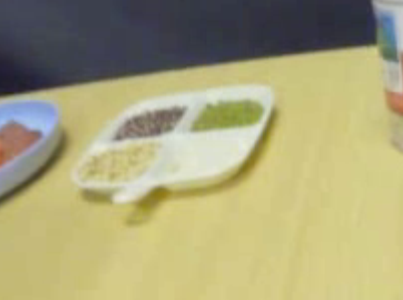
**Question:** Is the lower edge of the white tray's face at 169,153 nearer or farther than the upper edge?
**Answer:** nearer

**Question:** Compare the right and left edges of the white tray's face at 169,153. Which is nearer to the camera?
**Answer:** right

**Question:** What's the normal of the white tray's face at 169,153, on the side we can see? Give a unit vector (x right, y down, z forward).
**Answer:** (-0.24, -0.86, -0.45)

